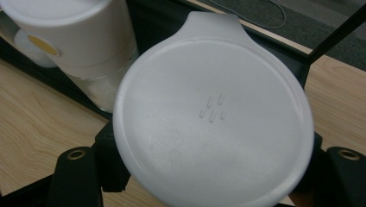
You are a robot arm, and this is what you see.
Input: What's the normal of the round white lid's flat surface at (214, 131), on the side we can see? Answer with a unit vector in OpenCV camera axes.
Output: (0.01, -0.37, -0.93)
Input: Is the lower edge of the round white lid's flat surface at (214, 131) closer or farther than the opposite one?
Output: Closer
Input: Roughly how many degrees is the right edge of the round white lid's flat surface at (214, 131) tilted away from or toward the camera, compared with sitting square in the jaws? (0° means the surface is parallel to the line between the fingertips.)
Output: 0°
